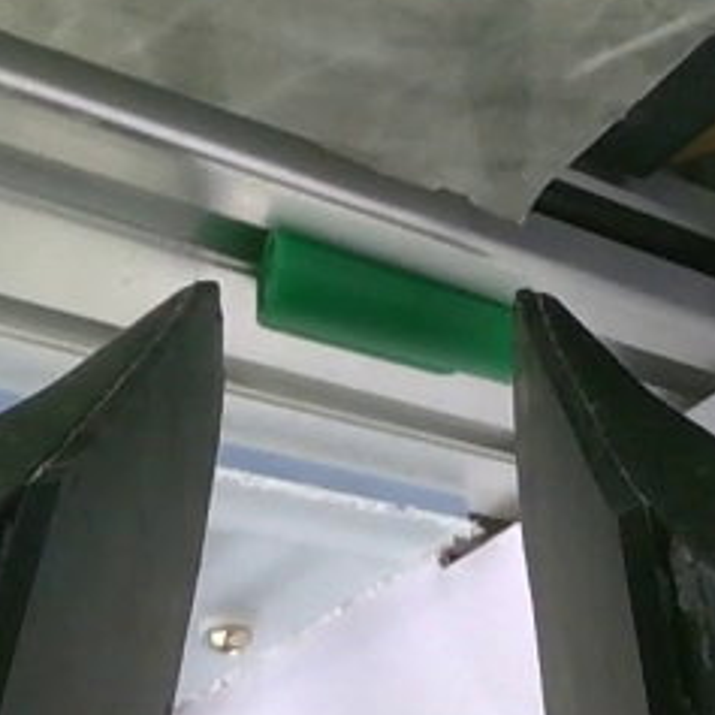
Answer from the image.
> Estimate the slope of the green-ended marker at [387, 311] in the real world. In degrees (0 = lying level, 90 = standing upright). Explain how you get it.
Ends: left [257, 272]; right [518, 350]
Axis, right to left (right, down, forward): (-0.83, -0.23, -0.50)
Up: (0.04, 0.85, -0.52)
Result: 2°
